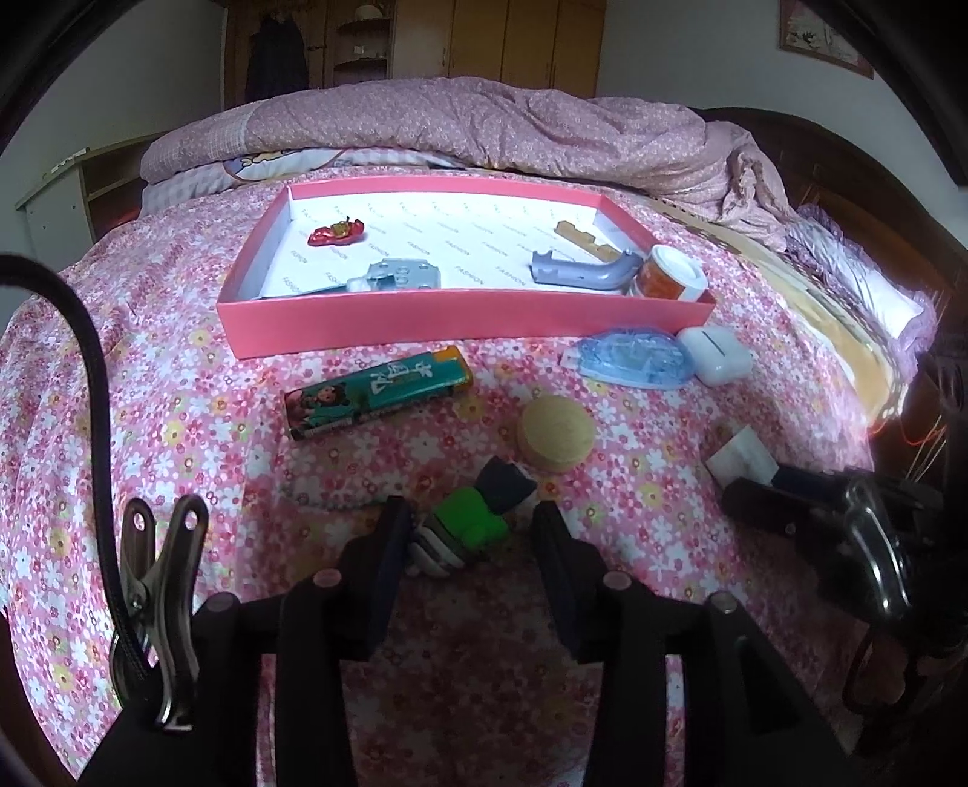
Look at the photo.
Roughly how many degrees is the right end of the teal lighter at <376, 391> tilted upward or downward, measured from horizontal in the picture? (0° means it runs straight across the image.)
Up by 16°.
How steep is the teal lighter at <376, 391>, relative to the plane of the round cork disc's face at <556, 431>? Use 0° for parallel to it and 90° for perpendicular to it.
0°.
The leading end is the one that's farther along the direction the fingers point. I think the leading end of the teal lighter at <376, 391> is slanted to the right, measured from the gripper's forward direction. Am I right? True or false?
True.
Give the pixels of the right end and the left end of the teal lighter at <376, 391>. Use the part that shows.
<469, 366> and <285, 419>
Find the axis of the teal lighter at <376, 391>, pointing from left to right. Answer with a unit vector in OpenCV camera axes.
[0.89, -0.26, 0.36]
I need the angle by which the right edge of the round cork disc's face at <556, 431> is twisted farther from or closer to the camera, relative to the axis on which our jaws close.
Farther by 7°.
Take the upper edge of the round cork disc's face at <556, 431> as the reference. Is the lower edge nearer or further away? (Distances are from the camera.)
Nearer.
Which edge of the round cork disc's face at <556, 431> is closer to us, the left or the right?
Left.
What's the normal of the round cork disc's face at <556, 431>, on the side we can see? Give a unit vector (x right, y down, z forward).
[0.17, -0.54, -0.83]
